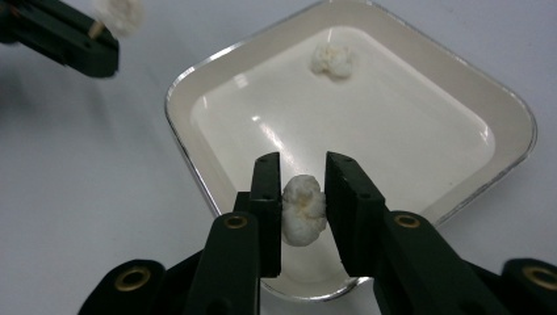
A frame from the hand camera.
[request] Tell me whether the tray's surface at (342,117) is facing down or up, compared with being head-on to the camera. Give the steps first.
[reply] Normal (right, down, forward): x=-0.14, y=-0.50, z=-0.86
Result: Up.
